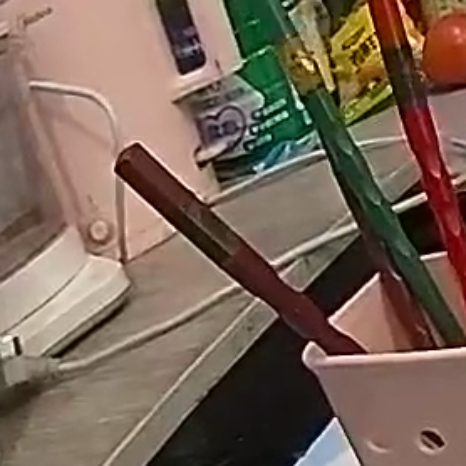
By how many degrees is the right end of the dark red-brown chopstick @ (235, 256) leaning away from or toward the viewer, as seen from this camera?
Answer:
Away from the viewer by 19 deg.
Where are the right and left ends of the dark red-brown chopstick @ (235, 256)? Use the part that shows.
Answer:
(356, 360) and (119, 151)
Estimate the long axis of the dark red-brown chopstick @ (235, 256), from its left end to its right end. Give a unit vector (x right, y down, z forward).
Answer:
x=0.73, y=0.61, z=0.31
